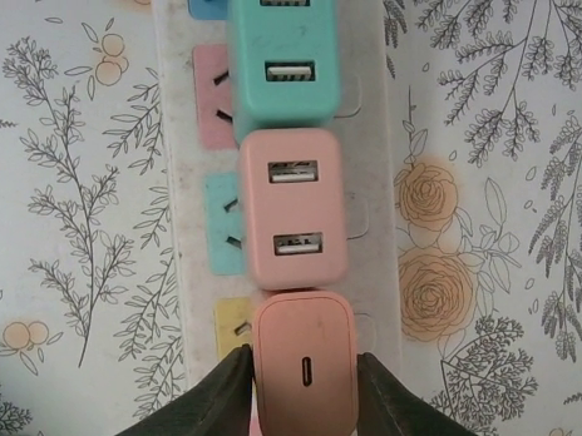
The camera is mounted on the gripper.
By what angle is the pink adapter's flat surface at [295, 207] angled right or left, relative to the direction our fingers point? 14 degrees right
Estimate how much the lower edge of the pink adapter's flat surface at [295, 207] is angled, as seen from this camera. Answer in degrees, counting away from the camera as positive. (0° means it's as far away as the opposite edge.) -5
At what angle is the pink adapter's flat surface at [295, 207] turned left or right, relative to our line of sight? 8 degrees right
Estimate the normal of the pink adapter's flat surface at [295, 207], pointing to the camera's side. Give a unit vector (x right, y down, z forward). [0.13, -0.07, -0.99]
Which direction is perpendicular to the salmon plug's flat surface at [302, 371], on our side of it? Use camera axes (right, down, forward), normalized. [0.09, -0.06, -0.99]
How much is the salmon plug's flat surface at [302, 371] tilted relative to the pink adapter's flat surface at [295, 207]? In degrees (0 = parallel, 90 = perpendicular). 2 degrees
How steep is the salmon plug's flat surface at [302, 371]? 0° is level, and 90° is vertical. 2 degrees
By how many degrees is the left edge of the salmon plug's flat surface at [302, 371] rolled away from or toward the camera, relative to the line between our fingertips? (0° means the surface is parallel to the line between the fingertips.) 8 degrees toward the camera
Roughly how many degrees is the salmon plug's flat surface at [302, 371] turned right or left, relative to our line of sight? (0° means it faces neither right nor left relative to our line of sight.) 7 degrees right
